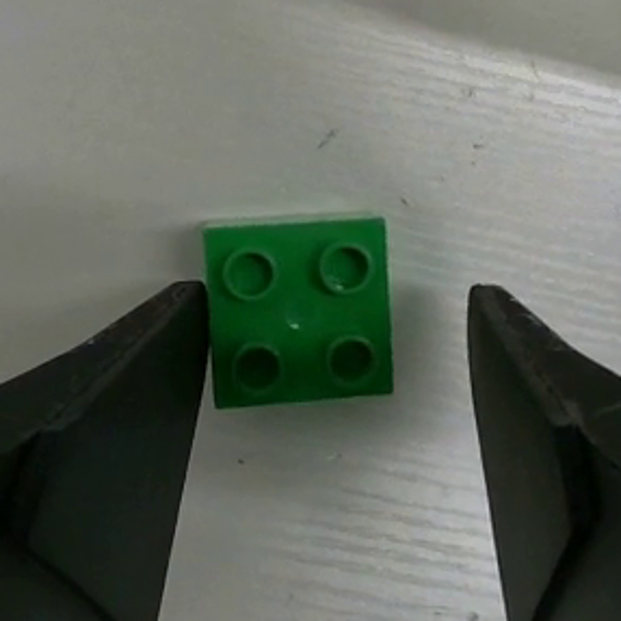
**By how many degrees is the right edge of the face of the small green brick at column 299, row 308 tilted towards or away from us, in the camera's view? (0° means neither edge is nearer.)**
0 degrees

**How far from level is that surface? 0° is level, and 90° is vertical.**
3 degrees

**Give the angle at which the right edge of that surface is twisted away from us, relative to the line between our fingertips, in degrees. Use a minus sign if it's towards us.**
6

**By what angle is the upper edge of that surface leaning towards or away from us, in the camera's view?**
towards by 8 degrees

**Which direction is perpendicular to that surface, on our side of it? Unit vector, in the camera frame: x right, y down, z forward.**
(0.02, 0.14, -0.99)

